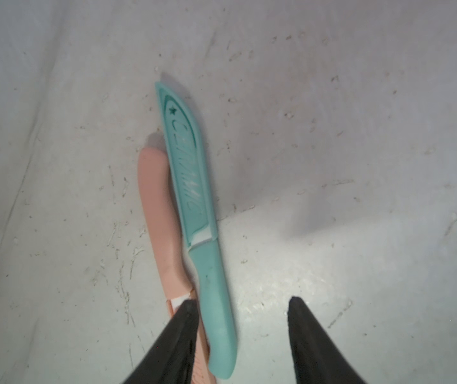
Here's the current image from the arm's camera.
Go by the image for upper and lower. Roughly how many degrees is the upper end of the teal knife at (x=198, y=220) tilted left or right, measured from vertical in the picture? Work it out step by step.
Ends: upper (x=170, y=80); lower (x=230, y=377)
Result: Left by 11°
